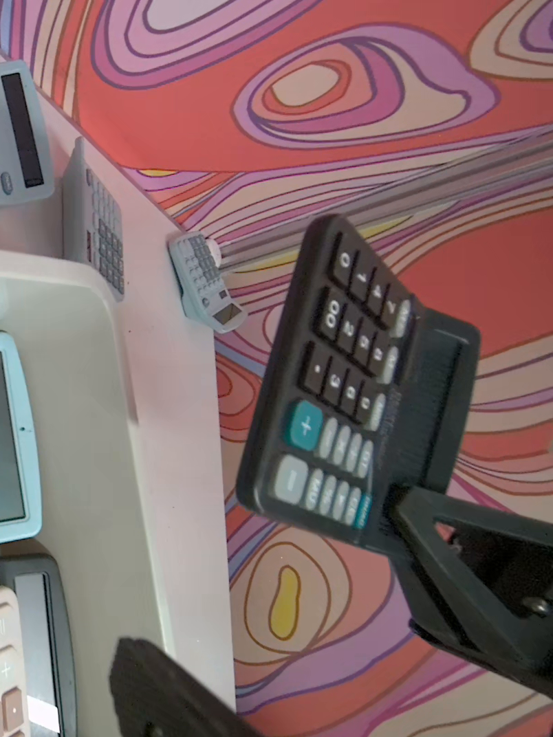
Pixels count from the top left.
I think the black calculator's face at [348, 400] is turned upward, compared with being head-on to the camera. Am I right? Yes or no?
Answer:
No.
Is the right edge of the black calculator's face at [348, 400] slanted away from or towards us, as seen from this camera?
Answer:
Away.
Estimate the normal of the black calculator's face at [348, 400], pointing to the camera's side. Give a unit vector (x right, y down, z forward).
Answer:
x=0.89, y=0.08, z=-0.45
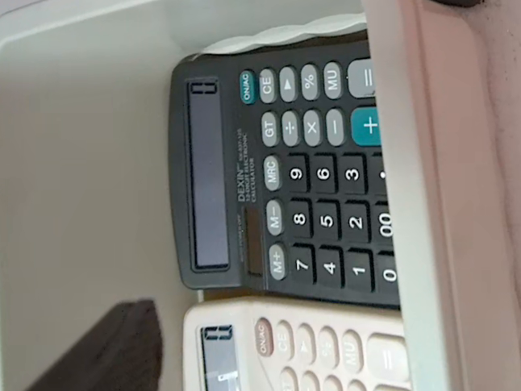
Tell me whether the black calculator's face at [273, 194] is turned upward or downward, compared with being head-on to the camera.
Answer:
Down.
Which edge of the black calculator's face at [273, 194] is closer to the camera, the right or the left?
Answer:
Right.
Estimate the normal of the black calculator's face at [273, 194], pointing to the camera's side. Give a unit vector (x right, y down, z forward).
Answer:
x=-0.64, y=0.23, z=-0.73
